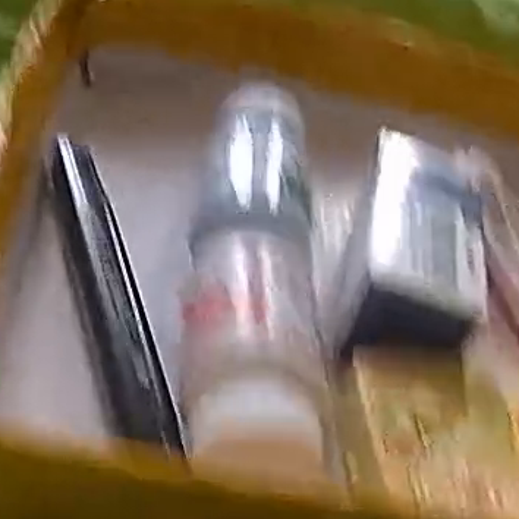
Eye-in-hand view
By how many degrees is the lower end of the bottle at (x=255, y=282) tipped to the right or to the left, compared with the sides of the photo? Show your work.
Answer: Ends: lower (x=251, y=481); upper (x=254, y=85)
Result: 0 degrees
